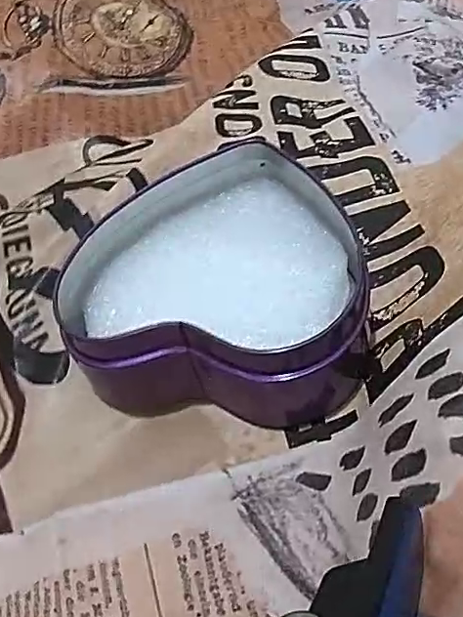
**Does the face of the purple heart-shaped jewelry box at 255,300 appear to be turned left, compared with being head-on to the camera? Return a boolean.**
True

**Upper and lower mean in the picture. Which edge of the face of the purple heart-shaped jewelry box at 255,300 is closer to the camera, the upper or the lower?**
Lower

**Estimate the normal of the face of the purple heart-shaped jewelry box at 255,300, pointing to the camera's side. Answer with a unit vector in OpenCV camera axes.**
x=-0.22, y=-0.65, z=-0.72

